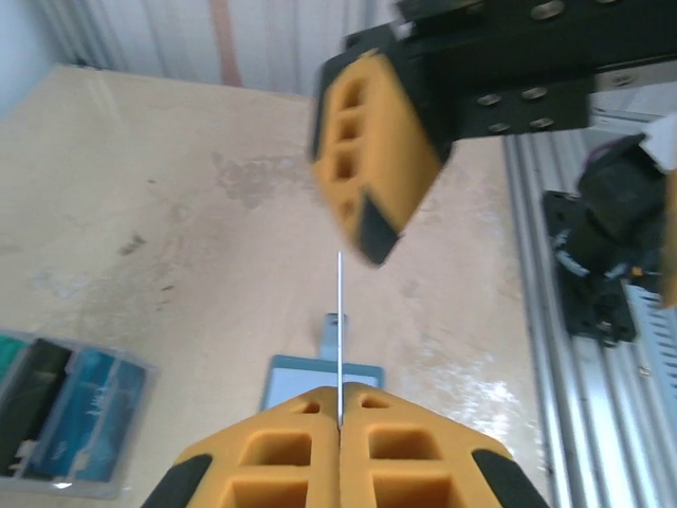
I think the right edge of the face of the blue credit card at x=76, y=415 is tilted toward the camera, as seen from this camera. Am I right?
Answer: No
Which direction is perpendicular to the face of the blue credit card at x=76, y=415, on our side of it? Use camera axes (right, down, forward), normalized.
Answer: (0.66, -0.41, -0.63)
